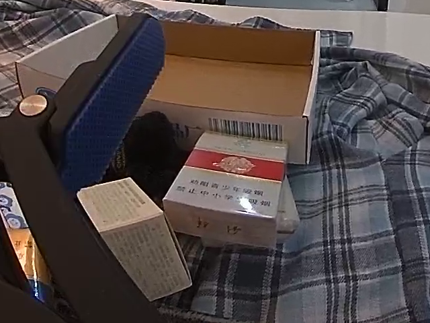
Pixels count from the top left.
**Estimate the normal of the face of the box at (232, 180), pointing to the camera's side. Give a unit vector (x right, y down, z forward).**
[0.02, -0.85, -0.52]

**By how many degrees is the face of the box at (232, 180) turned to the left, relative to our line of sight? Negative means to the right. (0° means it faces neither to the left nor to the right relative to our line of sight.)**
-3

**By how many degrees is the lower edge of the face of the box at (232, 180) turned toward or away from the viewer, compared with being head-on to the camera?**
56° toward

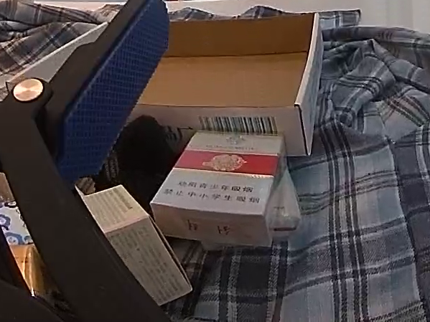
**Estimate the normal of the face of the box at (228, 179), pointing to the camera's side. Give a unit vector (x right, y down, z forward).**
[-0.11, -0.85, -0.51]

